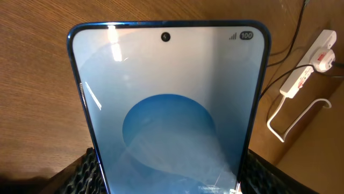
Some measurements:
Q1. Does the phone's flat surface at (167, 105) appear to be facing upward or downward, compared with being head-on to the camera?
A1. down

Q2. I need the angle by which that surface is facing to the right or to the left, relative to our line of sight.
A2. 3 deg left

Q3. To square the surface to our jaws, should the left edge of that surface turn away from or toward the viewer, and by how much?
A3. turn it 1 deg toward the viewer

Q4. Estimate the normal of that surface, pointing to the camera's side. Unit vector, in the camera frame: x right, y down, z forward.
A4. [-0.02, 0.38, -0.92]

